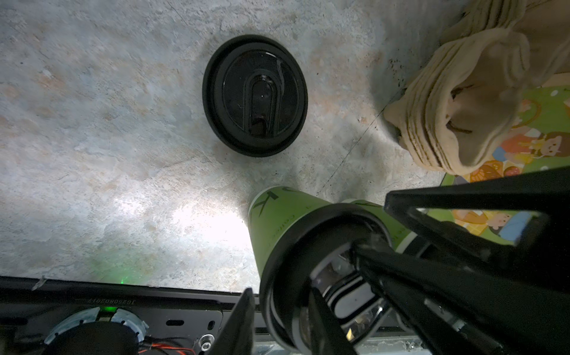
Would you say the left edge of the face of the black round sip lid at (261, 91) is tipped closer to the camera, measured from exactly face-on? yes
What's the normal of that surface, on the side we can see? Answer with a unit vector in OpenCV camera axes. x=0.34, y=0.18, z=-0.92
